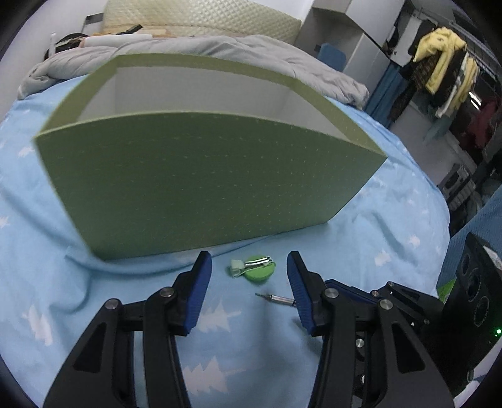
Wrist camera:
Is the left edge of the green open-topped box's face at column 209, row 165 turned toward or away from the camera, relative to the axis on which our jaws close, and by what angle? toward by 22°
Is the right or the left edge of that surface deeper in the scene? right
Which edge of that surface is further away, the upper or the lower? lower
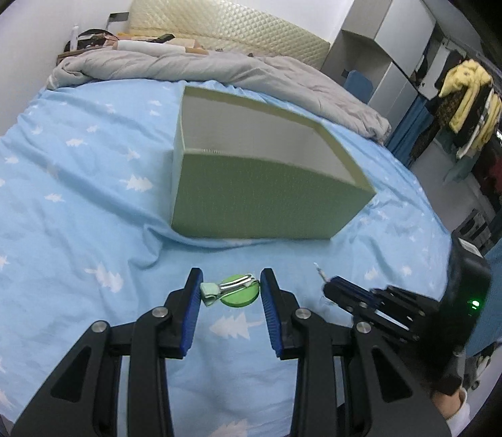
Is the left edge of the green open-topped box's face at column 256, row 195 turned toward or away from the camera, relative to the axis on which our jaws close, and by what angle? toward by 11°
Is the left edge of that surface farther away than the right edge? no
